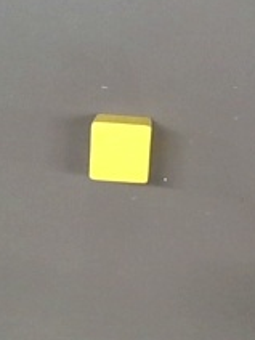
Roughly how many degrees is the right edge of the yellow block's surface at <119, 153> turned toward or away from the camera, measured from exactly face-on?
4 deg toward.
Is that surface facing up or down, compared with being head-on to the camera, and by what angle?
11 deg down.
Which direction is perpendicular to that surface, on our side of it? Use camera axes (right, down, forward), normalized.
x=-0.06, y=0.21, z=-0.98
